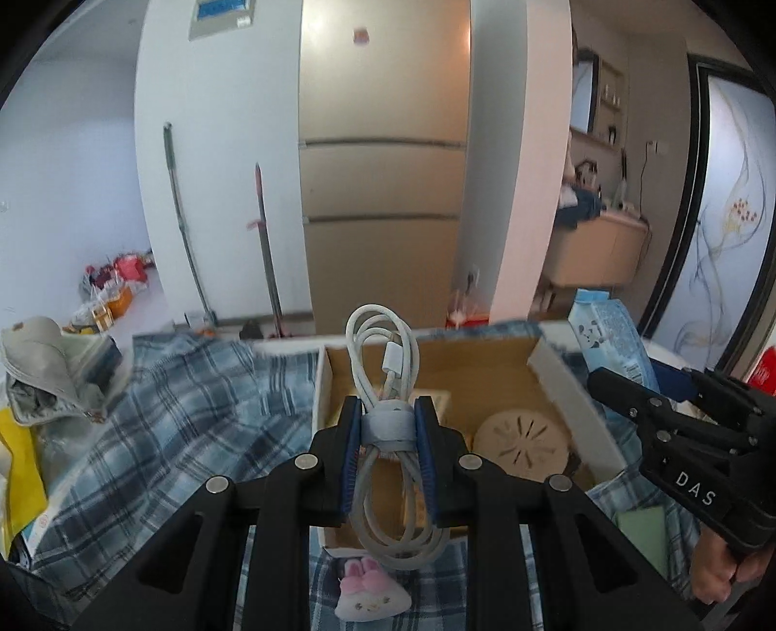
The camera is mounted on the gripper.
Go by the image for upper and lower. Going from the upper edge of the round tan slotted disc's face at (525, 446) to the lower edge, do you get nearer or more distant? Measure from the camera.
Nearer

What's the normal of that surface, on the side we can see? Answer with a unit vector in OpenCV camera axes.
x=-0.01, y=-0.89, z=-0.46

